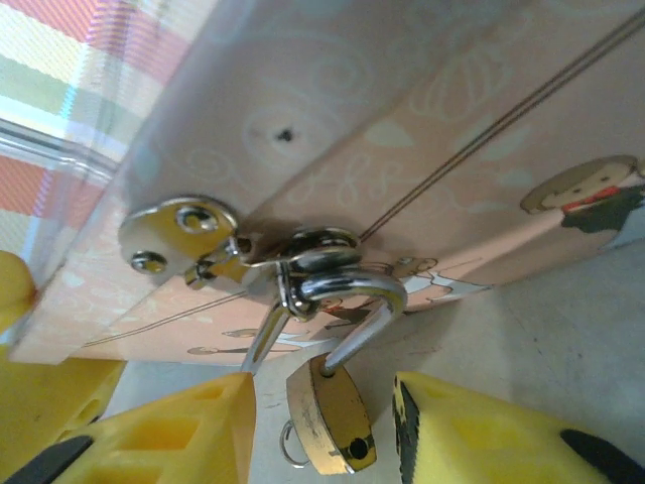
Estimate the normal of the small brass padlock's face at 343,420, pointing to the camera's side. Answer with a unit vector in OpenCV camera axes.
x=0.59, y=-0.58, z=-0.56

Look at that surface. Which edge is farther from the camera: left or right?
right

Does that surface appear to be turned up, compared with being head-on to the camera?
yes

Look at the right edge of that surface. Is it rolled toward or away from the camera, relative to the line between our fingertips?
away

